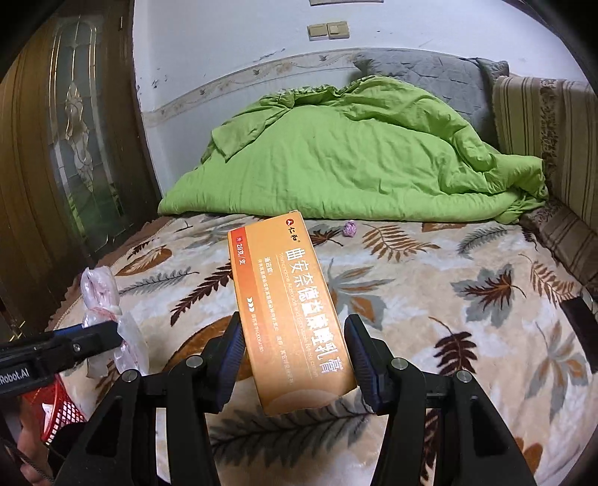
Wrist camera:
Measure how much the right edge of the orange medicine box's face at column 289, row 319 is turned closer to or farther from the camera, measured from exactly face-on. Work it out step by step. Normal (right, down, forward): [-0.02, -0.52, -0.85]
Result: 3° closer
